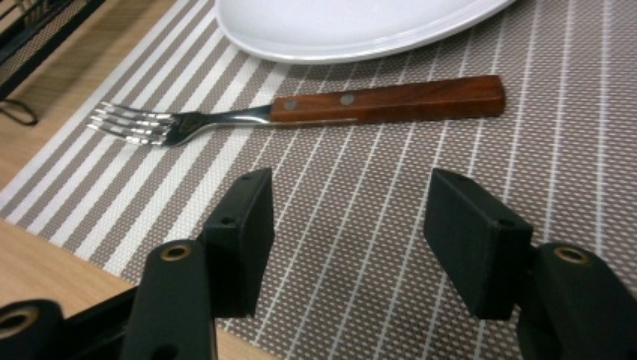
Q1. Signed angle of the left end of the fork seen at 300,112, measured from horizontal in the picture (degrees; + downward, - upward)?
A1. 6

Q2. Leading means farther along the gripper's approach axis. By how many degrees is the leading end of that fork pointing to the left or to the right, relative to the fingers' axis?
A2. 70 degrees to the left

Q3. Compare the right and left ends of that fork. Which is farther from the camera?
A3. the left end

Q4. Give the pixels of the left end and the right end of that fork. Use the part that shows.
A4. 89,134 and 504,93

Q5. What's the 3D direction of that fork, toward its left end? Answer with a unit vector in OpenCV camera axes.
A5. x=-0.93, y=0.02, z=0.36

